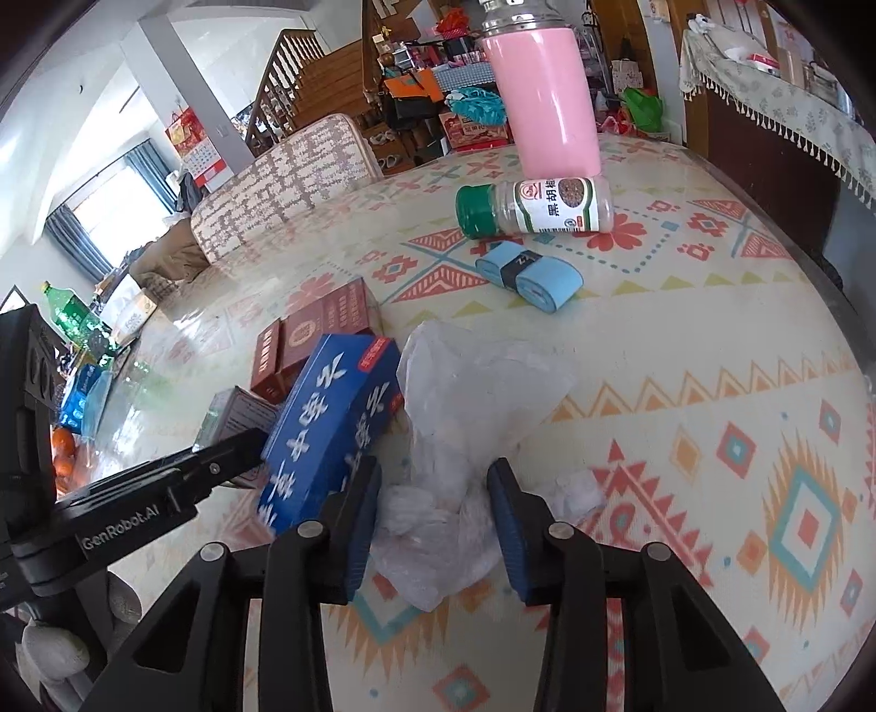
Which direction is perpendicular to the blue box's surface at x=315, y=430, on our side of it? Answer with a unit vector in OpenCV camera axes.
x=-0.38, y=-0.60, z=-0.70
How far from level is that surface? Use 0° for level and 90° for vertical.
3°
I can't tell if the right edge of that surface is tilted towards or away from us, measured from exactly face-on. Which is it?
Towards
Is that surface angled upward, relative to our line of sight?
Yes
